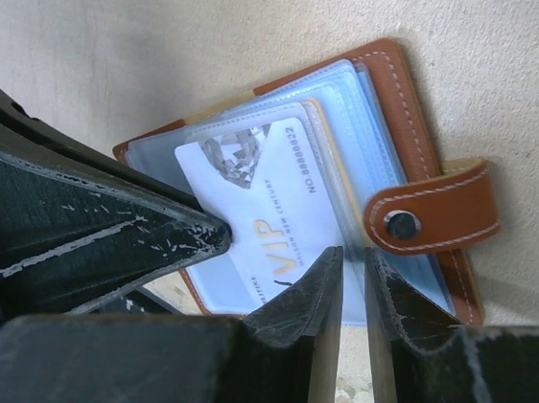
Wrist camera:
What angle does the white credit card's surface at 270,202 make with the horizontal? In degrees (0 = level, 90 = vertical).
6 degrees
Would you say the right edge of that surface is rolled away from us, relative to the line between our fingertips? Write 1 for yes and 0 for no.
0
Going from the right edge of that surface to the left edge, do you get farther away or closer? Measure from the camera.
farther away
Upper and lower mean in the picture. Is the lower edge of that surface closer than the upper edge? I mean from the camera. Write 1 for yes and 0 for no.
0
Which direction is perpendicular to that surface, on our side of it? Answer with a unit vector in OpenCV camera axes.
x=-0.56, y=0.44, z=-0.70
